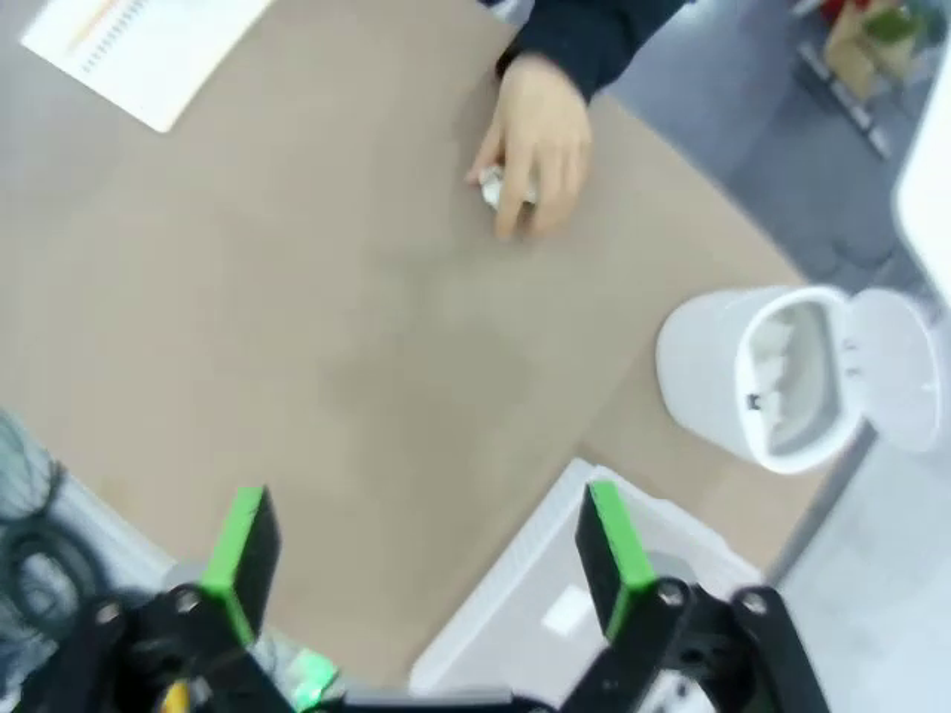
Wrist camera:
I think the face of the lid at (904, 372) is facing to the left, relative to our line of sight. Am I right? Yep.
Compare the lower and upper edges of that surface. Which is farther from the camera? Lower.
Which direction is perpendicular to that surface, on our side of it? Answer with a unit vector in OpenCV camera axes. [-0.95, 0.23, 0.22]
